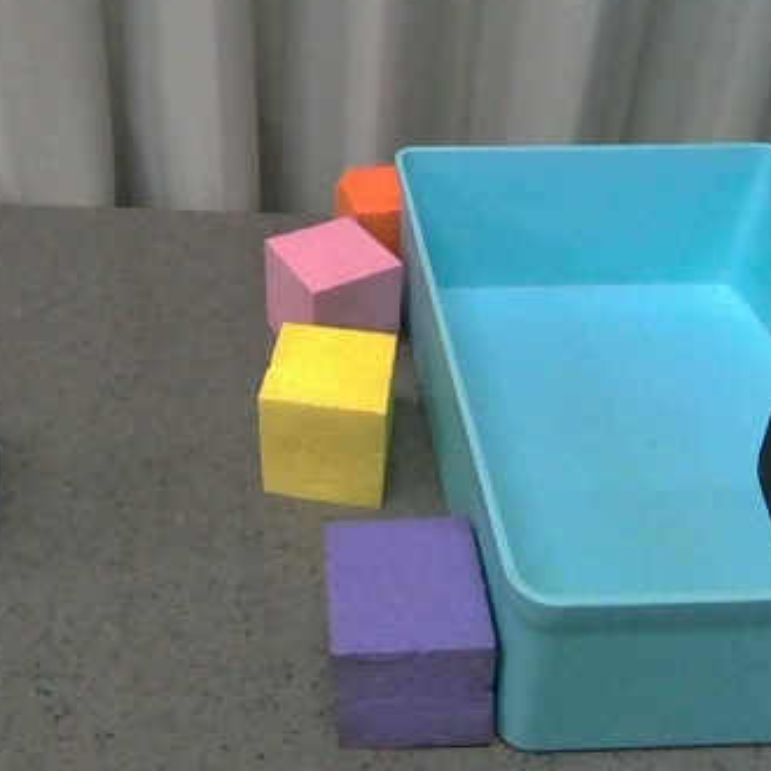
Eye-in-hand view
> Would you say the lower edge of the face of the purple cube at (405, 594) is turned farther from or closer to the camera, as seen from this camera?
closer
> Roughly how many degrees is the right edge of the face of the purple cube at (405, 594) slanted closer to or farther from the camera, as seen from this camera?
farther by 4°
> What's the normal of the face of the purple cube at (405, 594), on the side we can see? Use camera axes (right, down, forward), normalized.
[0.03, -0.75, -0.66]
